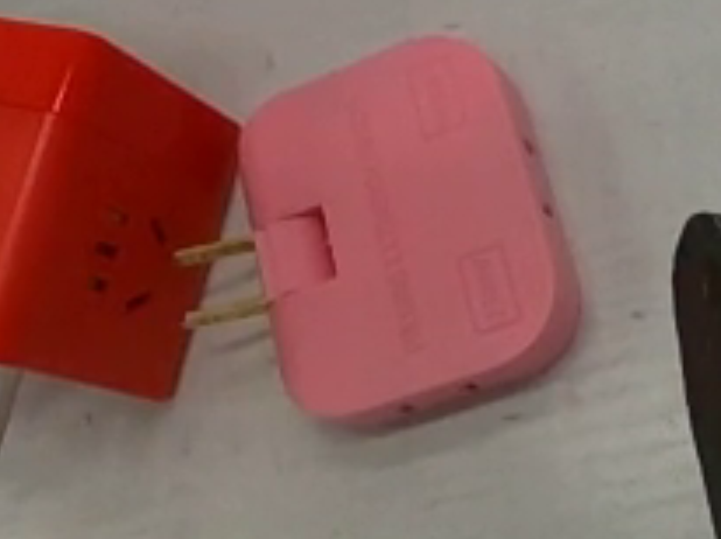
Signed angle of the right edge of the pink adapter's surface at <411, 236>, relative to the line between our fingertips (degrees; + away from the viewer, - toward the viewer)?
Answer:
-24
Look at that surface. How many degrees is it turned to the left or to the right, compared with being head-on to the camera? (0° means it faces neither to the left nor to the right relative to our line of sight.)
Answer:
To the left by 22°
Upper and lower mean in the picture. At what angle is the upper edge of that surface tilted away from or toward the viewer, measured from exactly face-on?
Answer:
Away from the viewer by 13°
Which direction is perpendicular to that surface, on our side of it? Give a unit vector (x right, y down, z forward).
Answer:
[-0.40, -0.19, -0.90]
